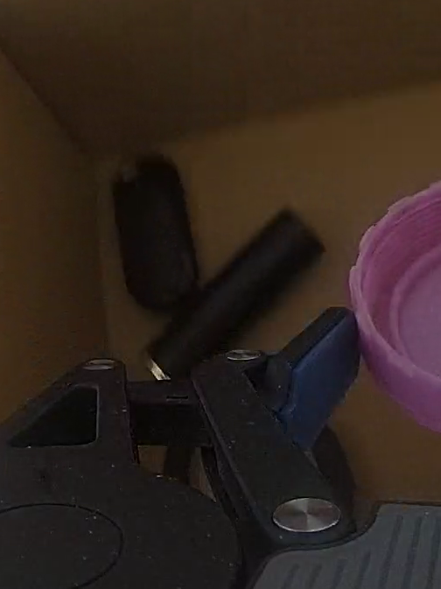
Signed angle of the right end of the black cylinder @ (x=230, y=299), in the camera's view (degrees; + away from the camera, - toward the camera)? -1
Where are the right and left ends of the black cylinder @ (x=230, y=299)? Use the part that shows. (x=308, y=226) and (x=154, y=373)
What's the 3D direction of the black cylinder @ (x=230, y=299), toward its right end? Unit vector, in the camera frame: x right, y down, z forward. x=0.73, y=-0.68, z=-0.02
